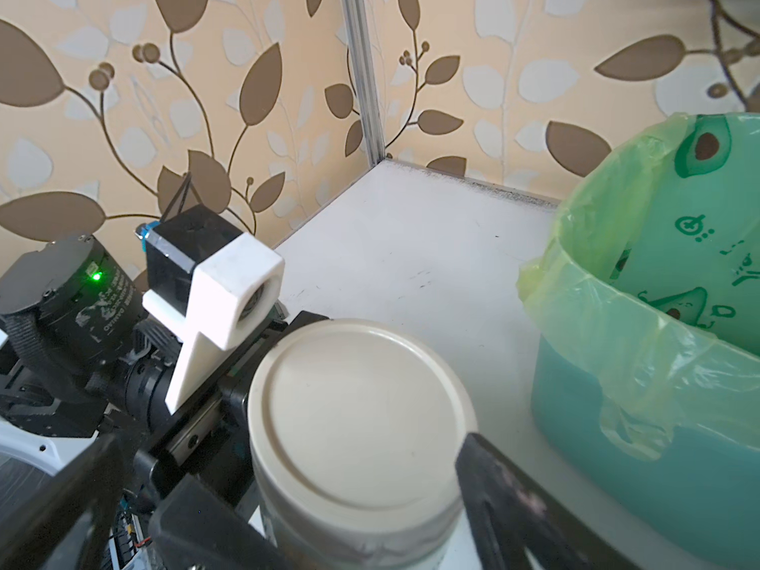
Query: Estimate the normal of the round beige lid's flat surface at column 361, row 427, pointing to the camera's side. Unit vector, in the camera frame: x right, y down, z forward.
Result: x=0.12, y=-0.74, z=-0.66
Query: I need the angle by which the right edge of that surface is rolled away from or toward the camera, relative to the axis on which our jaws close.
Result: Toward the camera by 3°.
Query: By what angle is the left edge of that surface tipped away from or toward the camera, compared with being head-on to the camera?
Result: Toward the camera by 7°.
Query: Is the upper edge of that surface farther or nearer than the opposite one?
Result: Farther.
